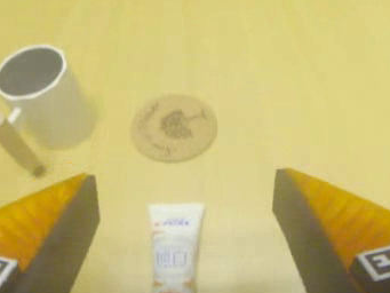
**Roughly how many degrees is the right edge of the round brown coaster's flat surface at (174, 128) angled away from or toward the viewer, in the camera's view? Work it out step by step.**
Normal (right, down, forward): x=-0.08, y=-0.49, z=-0.87
Result: 9° toward the viewer

